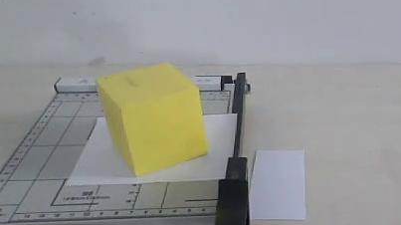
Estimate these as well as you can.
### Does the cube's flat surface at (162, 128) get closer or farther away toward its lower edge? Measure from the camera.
Farther away

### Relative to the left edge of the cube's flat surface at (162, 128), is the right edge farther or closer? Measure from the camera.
Farther

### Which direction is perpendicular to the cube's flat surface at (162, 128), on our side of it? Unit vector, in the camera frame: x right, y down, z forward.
[0.41, 0.40, -0.82]

